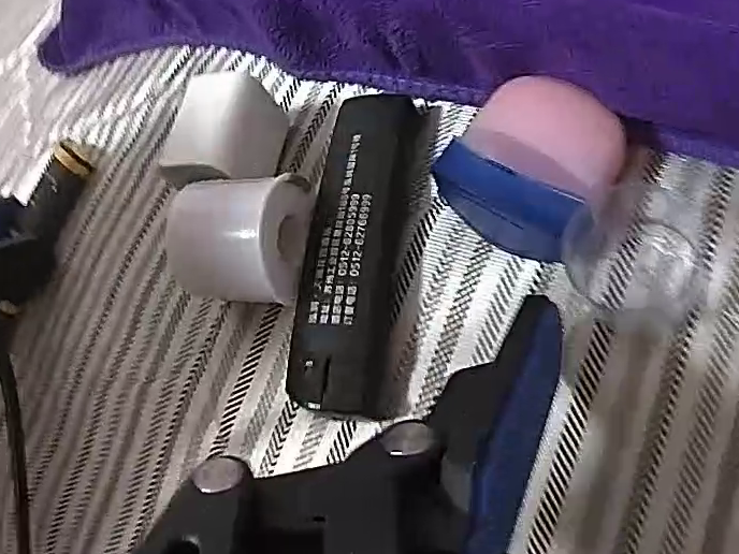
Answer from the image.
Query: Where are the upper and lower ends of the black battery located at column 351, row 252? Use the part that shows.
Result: column 386, row 92 and column 329, row 413
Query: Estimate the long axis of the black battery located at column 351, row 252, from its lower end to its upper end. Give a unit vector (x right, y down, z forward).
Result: x=0.17, y=-0.93, z=0.33
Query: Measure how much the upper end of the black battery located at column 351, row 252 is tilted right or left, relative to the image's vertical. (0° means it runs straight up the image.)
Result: 10° right
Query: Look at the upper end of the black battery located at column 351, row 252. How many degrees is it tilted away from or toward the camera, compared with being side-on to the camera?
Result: 23° away from the camera
